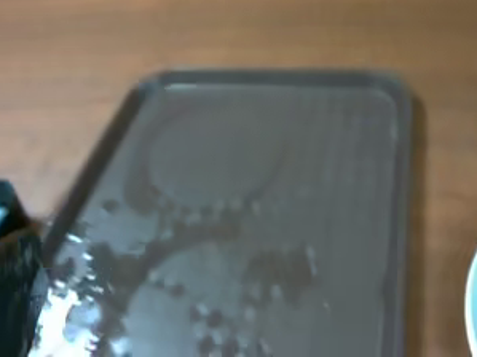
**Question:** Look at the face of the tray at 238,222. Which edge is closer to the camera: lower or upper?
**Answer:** lower

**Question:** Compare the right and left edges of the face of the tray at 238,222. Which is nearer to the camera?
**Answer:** right

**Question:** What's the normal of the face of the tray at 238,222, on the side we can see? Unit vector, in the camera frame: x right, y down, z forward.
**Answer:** x=-0.24, y=-0.60, z=-0.76

